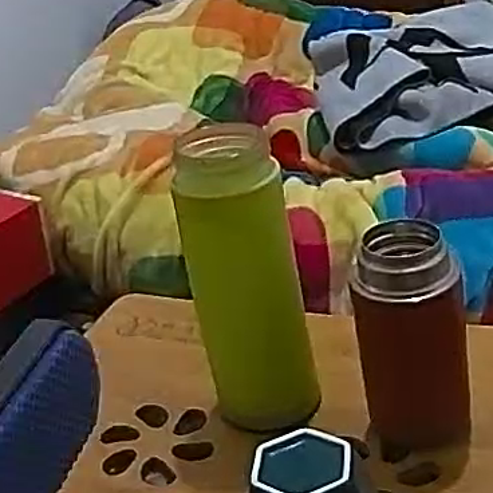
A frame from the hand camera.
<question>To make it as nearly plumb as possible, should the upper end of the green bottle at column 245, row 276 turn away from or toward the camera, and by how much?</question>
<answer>turn it 3 deg toward the camera</answer>
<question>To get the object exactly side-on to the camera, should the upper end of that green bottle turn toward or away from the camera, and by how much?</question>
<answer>turn it 29 deg away from the camera</answer>
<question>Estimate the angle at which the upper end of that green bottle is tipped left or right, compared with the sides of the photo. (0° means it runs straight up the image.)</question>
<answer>12 deg left</answer>
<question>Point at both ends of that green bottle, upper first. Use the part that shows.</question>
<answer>column 214, row 121 and column 281, row 429</answer>
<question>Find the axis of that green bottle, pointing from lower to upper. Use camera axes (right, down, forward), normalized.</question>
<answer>x=-0.17, y=-0.88, z=-0.44</answer>
